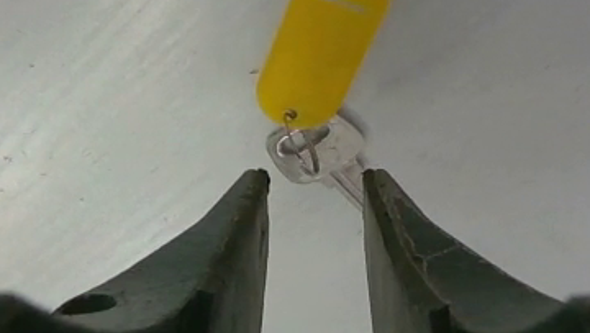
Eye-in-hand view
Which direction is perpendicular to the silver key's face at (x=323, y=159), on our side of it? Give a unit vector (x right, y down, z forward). [0.04, 0.66, -0.75]
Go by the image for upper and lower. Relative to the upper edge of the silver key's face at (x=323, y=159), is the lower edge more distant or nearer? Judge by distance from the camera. more distant
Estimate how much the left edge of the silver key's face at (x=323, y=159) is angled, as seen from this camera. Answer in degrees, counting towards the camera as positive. 6
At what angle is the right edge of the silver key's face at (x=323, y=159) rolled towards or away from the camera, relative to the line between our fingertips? away by 4 degrees
